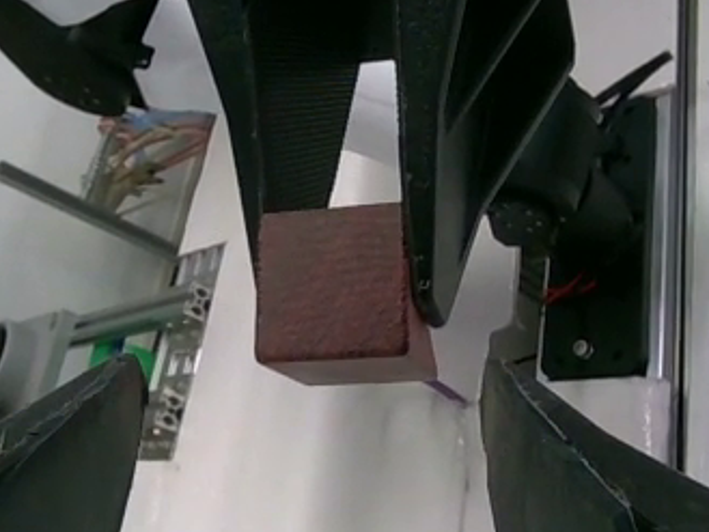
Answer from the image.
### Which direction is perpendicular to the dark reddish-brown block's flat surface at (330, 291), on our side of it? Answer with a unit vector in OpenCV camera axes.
(-0.32, -0.28, -0.91)

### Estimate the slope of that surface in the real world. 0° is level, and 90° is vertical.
29°.

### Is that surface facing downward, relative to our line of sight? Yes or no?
No.

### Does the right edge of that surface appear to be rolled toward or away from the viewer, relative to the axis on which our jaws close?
Toward.

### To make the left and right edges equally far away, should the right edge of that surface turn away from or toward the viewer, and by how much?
Turn it away from the viewer by 21°.

